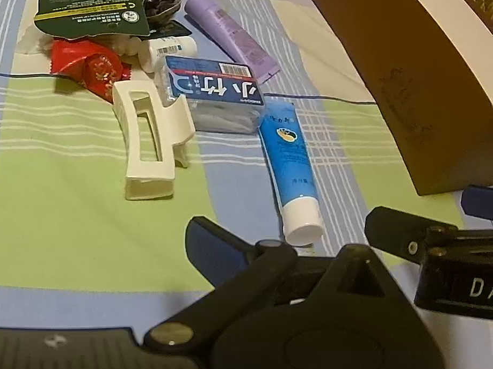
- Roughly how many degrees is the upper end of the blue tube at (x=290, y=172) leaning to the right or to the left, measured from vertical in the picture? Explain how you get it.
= Ends: upper (x=272, y=99); lower (x=303, y=245)
Result: 12 deg left
